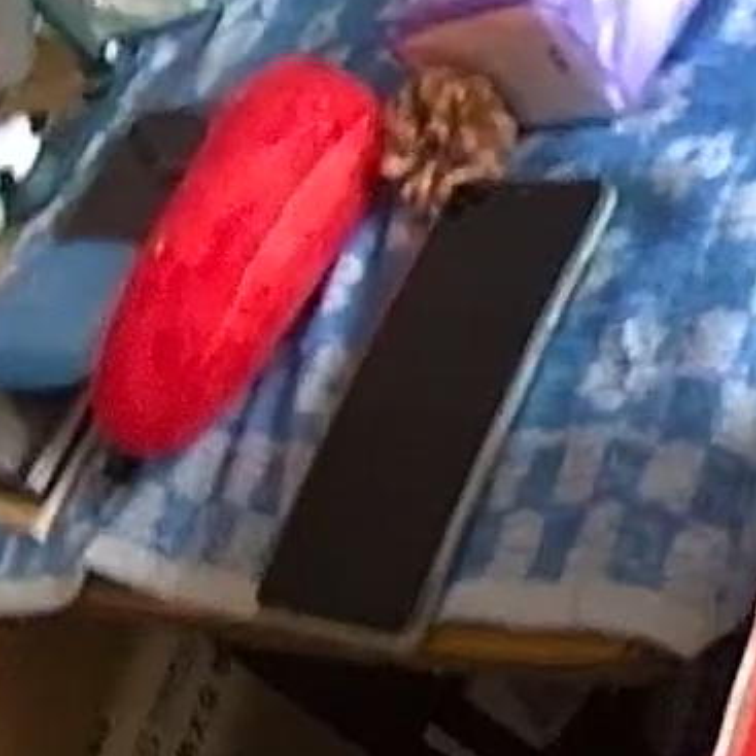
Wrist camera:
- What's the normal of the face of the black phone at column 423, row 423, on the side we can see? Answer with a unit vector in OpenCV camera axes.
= (-0.57, -0.58, -0.58)
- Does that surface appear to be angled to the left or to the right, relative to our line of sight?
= To the left.
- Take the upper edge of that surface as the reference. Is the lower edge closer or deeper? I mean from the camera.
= Closer.
